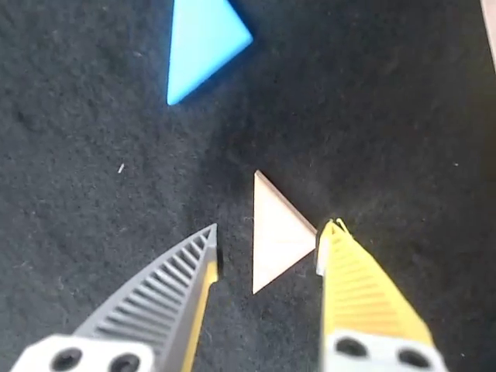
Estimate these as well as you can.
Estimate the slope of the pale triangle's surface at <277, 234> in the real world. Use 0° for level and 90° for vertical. 2°
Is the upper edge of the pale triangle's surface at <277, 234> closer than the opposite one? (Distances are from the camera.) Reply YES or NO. YES
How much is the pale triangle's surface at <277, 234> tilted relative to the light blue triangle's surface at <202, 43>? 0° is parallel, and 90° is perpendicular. 3°
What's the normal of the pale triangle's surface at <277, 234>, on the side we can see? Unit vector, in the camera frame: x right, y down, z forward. [-0.08, 0.35, -0.93]
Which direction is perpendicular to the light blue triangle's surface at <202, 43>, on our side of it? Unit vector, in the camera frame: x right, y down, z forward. [-0.05, 0.39, -0.92]
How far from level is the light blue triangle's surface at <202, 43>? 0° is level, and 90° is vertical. 2°
